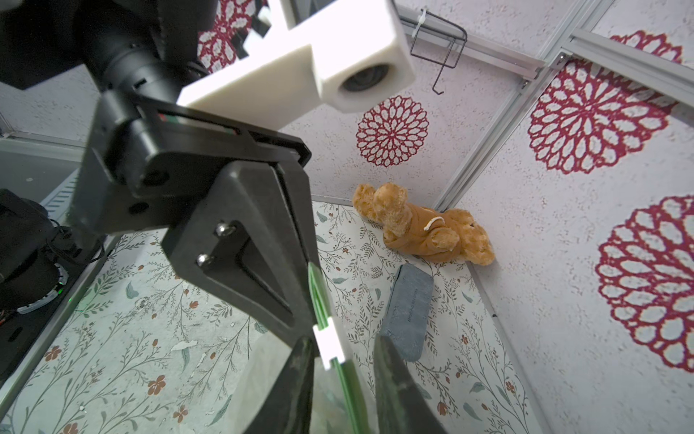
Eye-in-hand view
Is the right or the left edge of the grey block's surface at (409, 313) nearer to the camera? Left
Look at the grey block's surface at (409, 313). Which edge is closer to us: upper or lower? Lower
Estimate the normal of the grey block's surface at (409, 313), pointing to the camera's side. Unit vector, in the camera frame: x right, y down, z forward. [0.30, -0.65, -0.70]
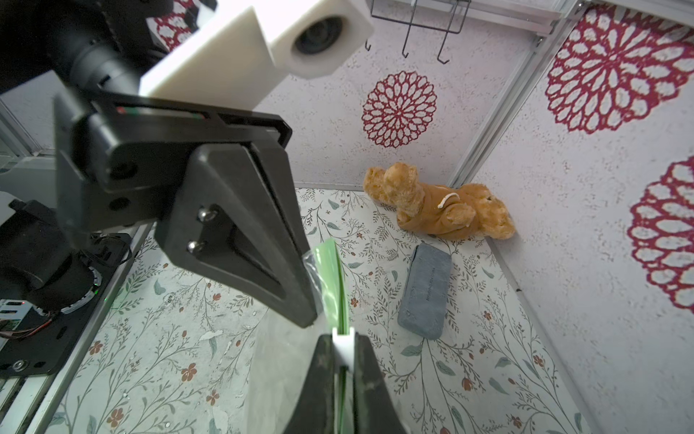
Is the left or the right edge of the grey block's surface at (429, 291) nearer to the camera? Left
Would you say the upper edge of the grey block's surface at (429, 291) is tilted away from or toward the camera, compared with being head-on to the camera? Away
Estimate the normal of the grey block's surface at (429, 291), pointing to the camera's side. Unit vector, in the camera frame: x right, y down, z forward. [0.19, -0.65, -0.74]
